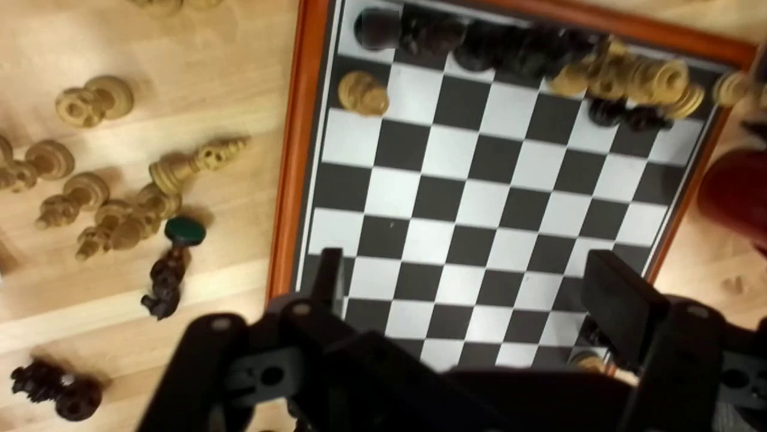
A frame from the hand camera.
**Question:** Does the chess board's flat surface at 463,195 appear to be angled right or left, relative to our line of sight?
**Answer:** right

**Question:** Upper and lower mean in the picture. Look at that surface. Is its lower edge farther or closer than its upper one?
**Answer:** farther

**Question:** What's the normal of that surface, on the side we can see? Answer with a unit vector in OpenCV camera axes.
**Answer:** x=0.18, y=0.34, z=-0.92

